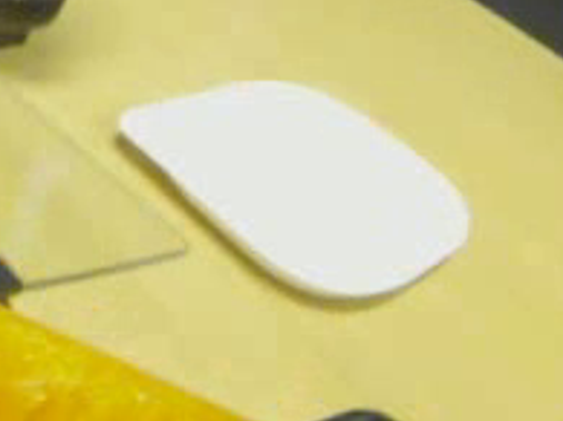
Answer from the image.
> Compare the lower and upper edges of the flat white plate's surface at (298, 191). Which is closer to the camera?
Lower
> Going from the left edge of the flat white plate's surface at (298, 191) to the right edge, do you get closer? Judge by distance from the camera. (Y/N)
N
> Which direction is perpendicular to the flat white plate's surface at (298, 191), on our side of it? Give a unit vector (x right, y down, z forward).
x=0.39, y=-0.71, z=-0.58
